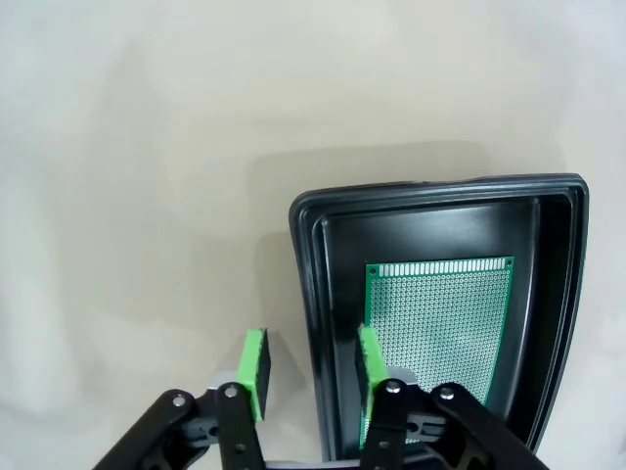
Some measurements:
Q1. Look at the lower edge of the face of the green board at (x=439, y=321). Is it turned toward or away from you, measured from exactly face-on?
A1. away from me

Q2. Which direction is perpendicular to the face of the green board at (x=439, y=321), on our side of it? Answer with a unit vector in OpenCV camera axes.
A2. (0.05, 0.23, -0.97)

